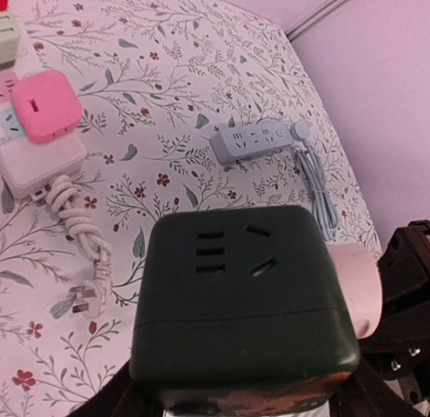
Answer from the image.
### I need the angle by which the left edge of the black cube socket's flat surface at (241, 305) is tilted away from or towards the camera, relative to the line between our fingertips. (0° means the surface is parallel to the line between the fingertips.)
Away from the camera by 1 deg.

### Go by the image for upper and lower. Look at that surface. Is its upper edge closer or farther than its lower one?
Farther.

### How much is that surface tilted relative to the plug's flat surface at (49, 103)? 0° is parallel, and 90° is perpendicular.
49 deg.

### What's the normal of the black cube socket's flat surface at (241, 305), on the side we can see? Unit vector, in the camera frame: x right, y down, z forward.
(-0.09, -0.74, -0.67)

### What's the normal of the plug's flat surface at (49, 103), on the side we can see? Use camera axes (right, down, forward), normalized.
(0.53, -0.22, -0.82)

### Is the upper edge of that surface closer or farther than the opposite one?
Farther.

